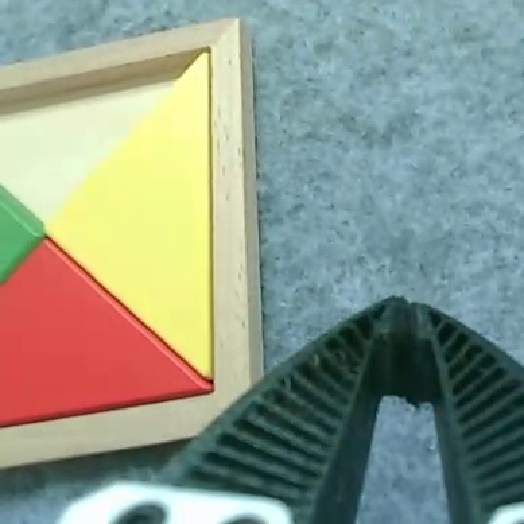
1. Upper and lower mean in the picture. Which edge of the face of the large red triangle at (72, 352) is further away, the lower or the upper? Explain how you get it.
Normal (right, down, forward): x=-0.41, y=-0.24, z=-0.88
Result: upper
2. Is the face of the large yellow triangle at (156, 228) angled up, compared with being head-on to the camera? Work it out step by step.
Normal (right, down, forward): x=-0.40, y=-0.25, z=-0.88
Result: yes
